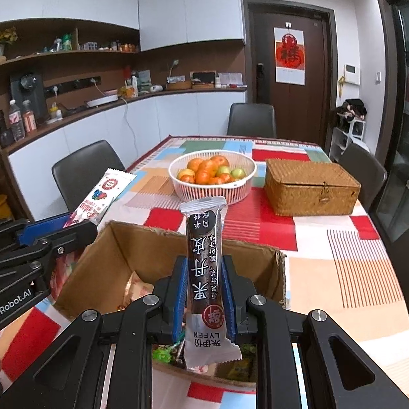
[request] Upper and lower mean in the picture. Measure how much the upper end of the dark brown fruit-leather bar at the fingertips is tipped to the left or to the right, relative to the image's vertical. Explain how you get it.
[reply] Ends: upper (x=201, y=197); lower (x=207, y=370)
Result: 2° left
